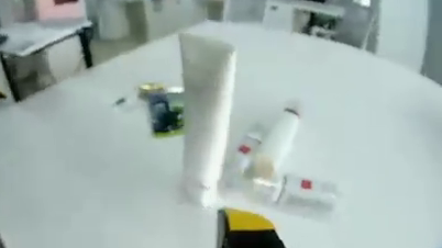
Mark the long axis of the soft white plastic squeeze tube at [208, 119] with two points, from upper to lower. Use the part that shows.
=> [208, 32] and [197, 205]
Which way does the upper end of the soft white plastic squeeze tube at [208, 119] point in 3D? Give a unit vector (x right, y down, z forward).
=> [0.08, -0.84, -0.54]
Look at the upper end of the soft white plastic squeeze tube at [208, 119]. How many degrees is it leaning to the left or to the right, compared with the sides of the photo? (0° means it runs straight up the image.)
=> Right by 4 deg.
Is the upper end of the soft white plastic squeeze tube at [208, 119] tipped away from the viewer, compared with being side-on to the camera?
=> No.
